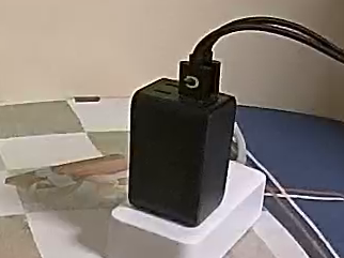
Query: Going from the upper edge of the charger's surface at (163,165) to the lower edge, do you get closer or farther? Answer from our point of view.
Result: farther
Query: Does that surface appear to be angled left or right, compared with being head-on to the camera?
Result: left
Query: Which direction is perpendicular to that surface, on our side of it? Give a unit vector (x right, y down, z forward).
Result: x=-0.38, y=0.31, z=-0.87
